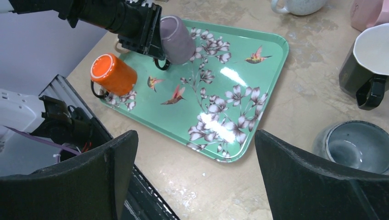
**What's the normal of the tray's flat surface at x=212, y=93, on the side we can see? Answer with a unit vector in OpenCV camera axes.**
[-0.34, -0.34, -0.87]

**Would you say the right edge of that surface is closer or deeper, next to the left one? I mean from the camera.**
Closer

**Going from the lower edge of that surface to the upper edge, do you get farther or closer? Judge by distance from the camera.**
Farther

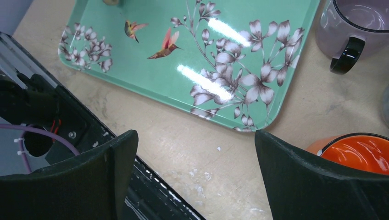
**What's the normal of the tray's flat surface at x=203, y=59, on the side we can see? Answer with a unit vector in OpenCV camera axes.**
[-0.31, -0.14, -0.94]

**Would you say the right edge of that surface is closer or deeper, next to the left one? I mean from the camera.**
Closer

